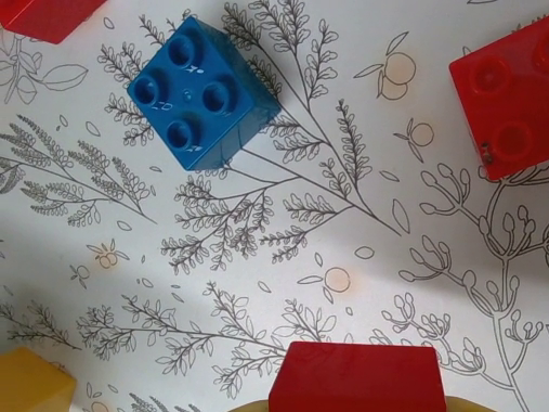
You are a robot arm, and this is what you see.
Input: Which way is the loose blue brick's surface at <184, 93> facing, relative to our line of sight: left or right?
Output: Left.
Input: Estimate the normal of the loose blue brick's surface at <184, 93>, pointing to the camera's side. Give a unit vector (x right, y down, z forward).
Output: [-0.40, 0.12, -0.91]
